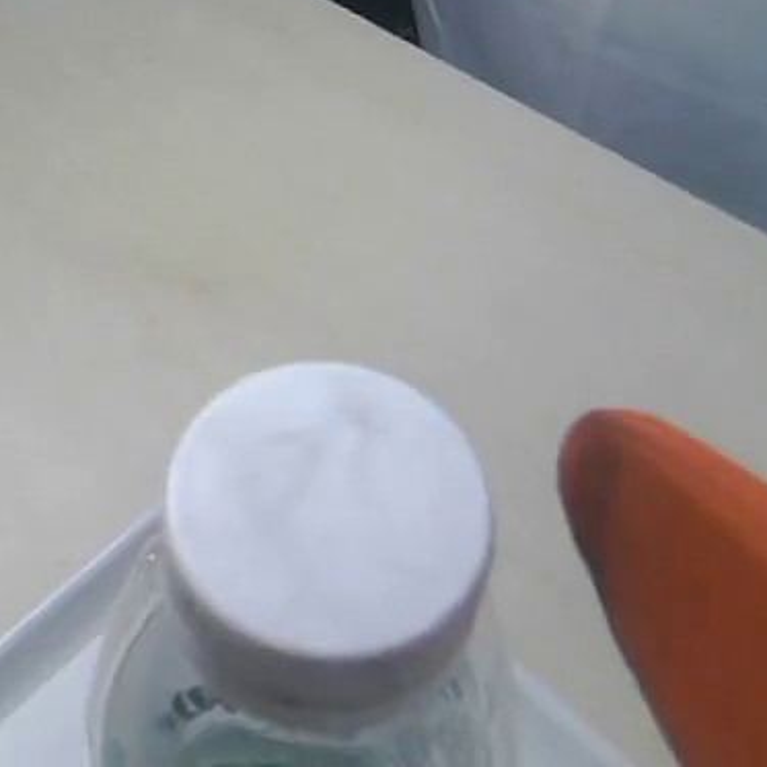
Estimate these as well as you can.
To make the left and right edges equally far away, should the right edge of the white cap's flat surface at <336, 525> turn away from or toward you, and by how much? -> turn it away from me by 2 degrees
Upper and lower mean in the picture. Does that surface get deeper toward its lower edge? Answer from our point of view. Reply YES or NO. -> NO
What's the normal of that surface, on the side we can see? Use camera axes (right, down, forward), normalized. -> (0.01, -0.58, -0.82)
